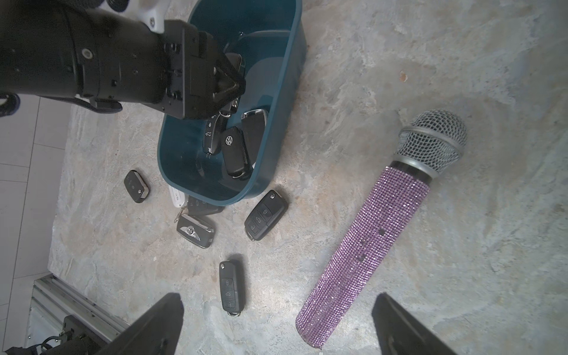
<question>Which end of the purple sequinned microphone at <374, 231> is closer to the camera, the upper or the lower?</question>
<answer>upper</answer>
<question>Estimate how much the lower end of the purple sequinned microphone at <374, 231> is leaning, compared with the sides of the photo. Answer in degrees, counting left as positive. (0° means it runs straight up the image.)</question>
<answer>33</answer>
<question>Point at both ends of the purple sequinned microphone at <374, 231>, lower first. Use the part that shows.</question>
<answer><304, 340> and <450, 112></answer>
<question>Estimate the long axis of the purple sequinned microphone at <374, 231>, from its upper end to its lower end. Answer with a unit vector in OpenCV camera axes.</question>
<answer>[-0.47, 0.87, 0.16]</answer>
